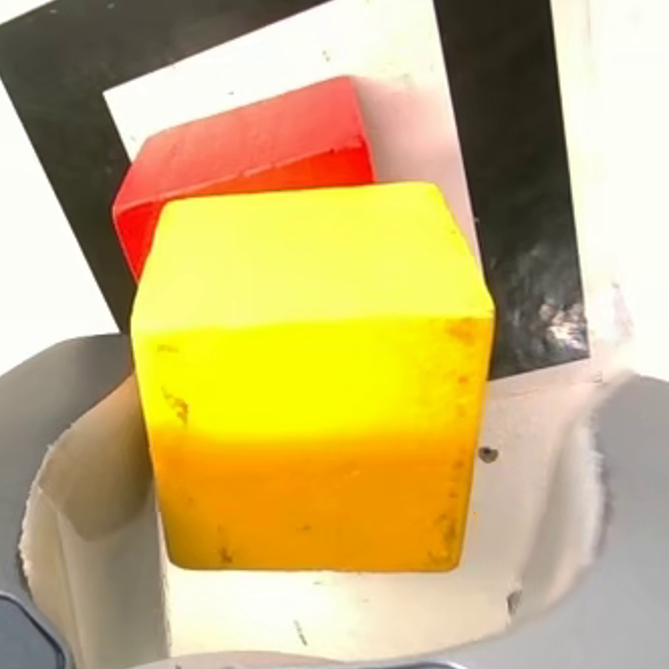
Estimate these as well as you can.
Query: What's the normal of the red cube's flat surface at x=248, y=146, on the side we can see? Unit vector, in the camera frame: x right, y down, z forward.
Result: x=-0.19, y=-0.84, z=-0.51
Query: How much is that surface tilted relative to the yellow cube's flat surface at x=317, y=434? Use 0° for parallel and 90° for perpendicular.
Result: 84°.
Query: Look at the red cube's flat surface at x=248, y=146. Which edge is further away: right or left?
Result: The left edge.
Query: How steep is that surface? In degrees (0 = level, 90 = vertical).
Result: 89°.
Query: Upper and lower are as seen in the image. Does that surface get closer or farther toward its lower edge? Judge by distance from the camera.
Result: Closer.
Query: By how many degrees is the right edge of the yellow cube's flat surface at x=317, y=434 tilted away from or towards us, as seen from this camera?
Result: 3° away from us.
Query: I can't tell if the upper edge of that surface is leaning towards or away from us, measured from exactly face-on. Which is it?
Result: Towards us.
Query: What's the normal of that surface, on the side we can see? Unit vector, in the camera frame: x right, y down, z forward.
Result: x=0.07, y=0.42, z=-0.91
